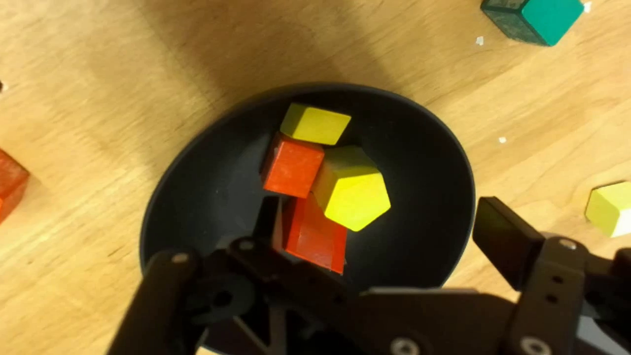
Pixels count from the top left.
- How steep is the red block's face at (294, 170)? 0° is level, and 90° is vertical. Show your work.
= Normal (right, down, forward): [0.19, 0.45, -0.87]
Up: [0.22, 0.47, -0.85]
Result: 2 degrees
